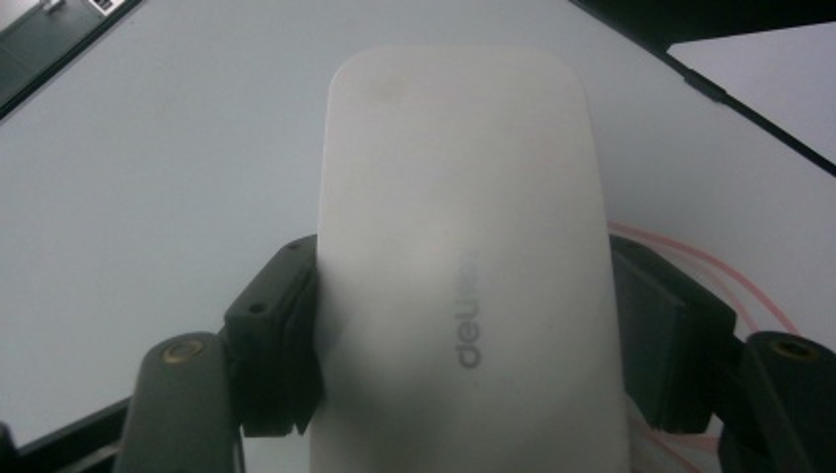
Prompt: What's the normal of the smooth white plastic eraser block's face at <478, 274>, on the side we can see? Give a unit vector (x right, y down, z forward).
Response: x=-0.01, y=-0.23, z=-0.97

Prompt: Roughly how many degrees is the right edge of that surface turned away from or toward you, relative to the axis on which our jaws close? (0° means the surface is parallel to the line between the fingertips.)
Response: 0°

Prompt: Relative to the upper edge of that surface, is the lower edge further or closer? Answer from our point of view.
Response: Closer

